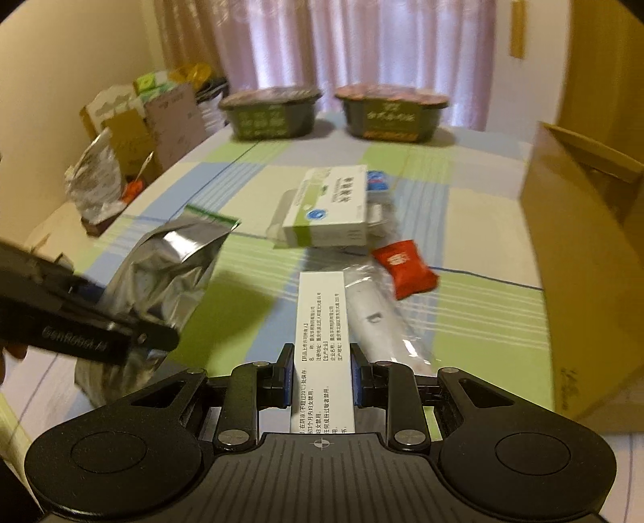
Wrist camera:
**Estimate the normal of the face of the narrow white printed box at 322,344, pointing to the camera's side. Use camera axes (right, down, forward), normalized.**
x=-0.04, y=-0.76, z=-0.64

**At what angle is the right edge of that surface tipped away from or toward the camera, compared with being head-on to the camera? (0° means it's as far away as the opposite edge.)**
3° toward the camera

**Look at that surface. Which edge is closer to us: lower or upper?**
The lower edge

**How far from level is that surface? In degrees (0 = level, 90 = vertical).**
5°

